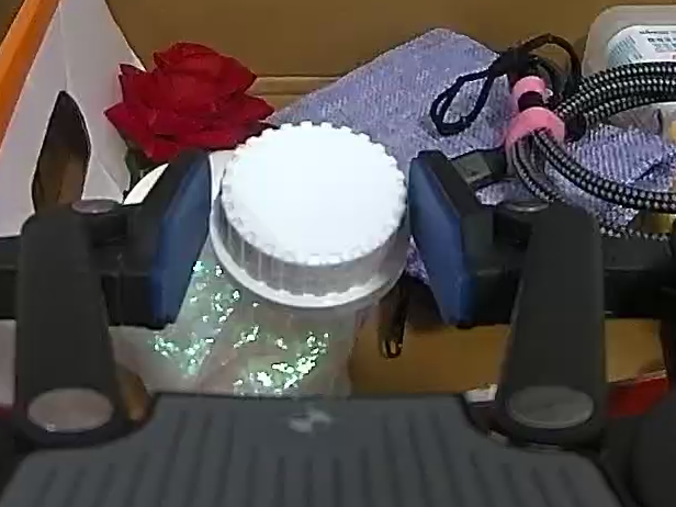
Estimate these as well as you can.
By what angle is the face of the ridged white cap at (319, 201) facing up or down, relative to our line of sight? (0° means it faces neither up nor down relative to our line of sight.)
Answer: Up by 38 deg
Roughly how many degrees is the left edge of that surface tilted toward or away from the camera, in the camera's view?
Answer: 0 deg
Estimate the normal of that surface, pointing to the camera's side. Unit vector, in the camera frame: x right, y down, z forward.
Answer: (0.02, -0.57, -0.82)
